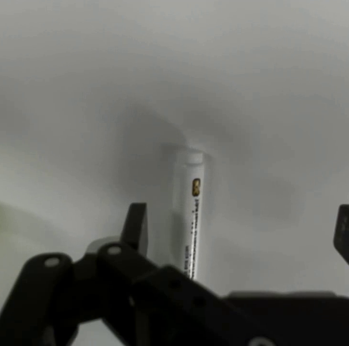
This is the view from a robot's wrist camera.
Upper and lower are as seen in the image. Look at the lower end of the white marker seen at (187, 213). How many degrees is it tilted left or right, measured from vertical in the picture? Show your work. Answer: Ends: lower (184, 278); upper (191, 150)
Result: 3 degrees left
